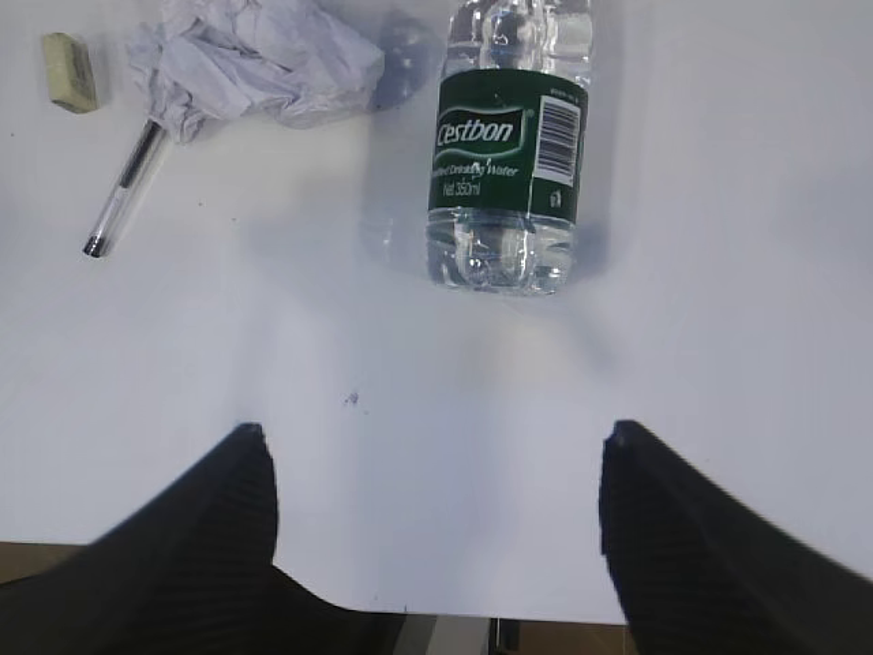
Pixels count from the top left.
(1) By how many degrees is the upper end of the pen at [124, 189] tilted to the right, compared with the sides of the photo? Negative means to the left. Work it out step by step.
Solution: Ends: upper [157, 123]; lower [90, 256]
Result: 27
